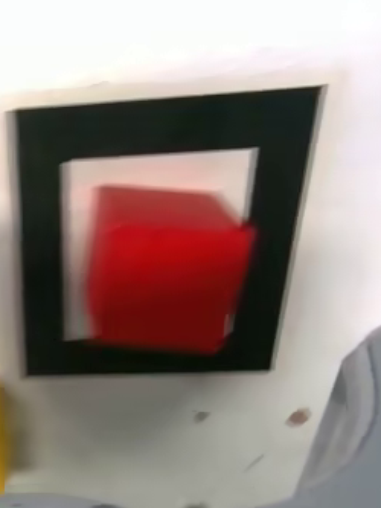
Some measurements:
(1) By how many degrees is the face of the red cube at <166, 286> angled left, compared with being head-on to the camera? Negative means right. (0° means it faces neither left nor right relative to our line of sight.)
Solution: -7
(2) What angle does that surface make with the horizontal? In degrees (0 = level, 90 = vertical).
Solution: 6°.
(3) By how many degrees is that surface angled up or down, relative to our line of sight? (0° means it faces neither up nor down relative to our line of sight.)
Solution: Down by 26°.
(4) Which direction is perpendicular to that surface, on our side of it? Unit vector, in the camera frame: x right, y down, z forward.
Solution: (0.14, 0.39, -0.91)
